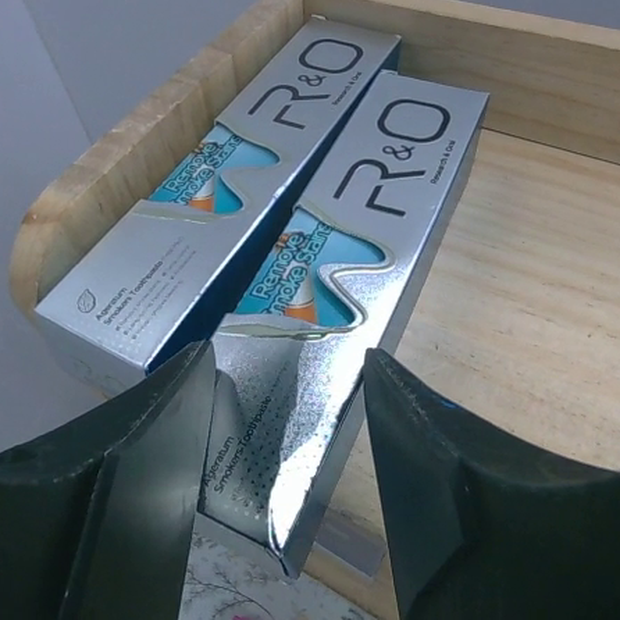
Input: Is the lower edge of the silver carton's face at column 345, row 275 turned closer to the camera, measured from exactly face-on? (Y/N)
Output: Y
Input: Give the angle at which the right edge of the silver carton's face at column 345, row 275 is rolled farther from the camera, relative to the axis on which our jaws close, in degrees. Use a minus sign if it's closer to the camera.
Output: -4
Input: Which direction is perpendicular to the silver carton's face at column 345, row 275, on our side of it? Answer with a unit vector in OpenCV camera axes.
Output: x=-0.05, y=-0.56, z=-0.83
